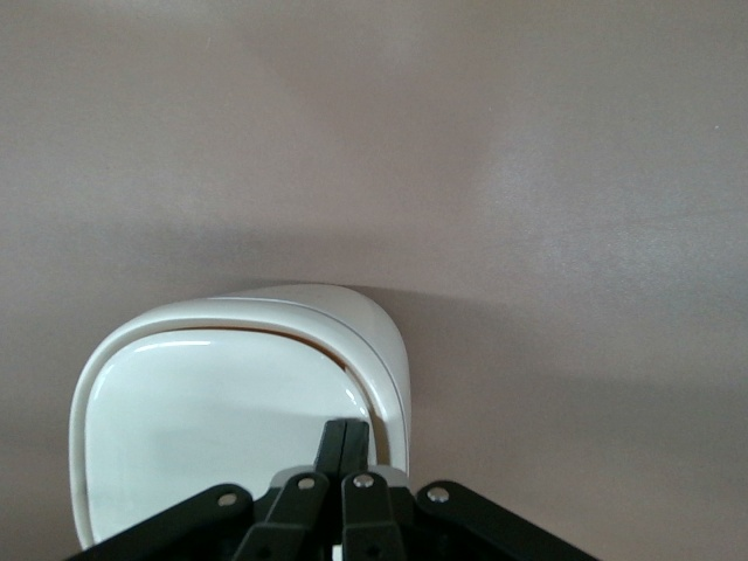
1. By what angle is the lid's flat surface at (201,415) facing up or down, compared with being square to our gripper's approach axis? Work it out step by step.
Normal (right, down, forward): (-0.11, 0.12, -0.99)
Fingers: (0.02, -0.13, 0.99)
Result: 0 degrees.
